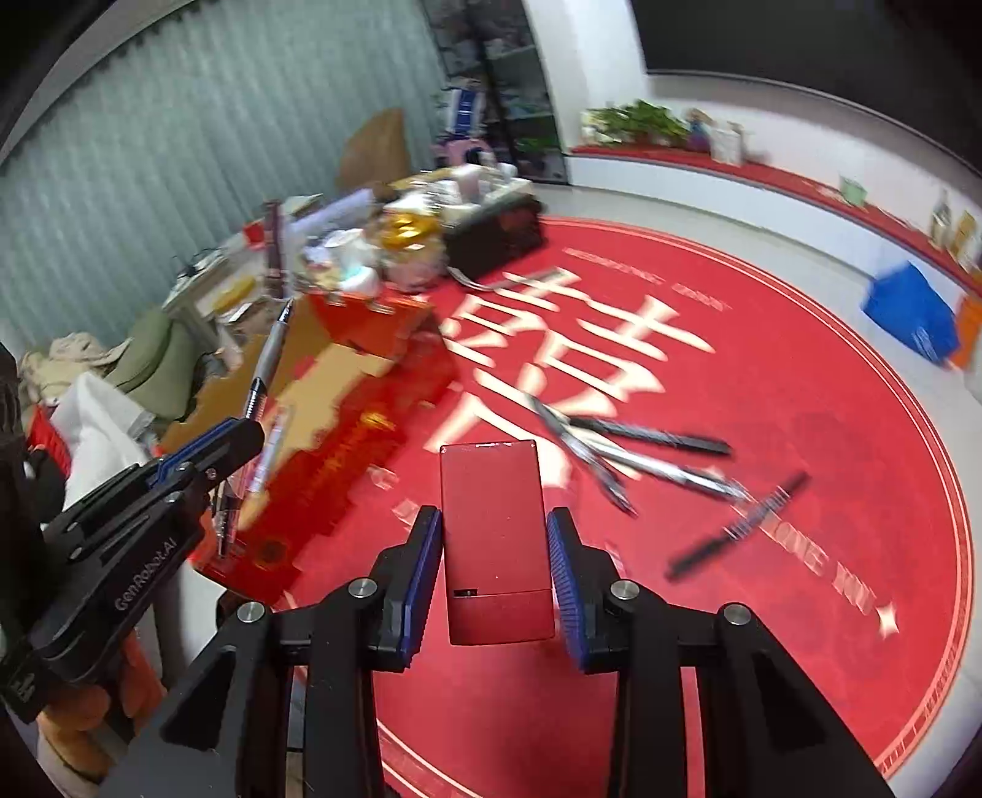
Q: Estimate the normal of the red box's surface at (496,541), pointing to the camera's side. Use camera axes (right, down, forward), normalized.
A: x=0.03, y=-0.44, z=-0.90
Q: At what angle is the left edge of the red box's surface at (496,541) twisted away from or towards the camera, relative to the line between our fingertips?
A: Towards by 2°.
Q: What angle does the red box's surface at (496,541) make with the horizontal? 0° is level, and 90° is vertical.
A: 24°.
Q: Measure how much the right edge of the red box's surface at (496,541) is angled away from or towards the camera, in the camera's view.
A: Away by 3°.
